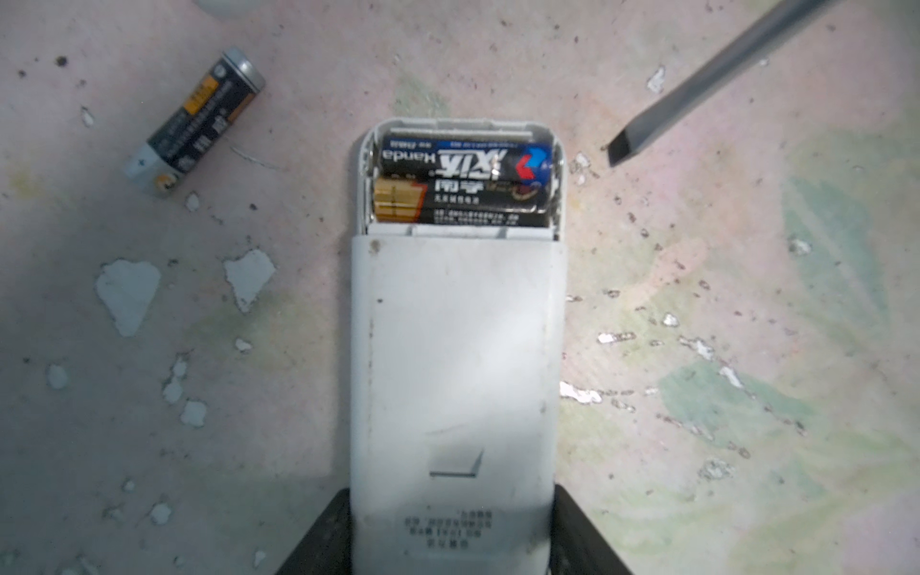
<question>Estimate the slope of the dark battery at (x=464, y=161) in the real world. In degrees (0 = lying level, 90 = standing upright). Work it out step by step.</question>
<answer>Ends: left (x=378, y=157); right (x=552, y=165)
Axis, right to left (right, down, forward): (-1.00, -0.06, 0.01)
Up: (0.05, -0.02, -1.00)
Result: 4 deg</answer>
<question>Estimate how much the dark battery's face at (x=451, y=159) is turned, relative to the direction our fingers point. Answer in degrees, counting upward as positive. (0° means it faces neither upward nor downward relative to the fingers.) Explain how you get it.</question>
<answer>Normal (right, down, forward): (-0.01, -0.05, -1.00)
Fingers: (-0.05, -0.38, 0.92)
Result: 25</answer>
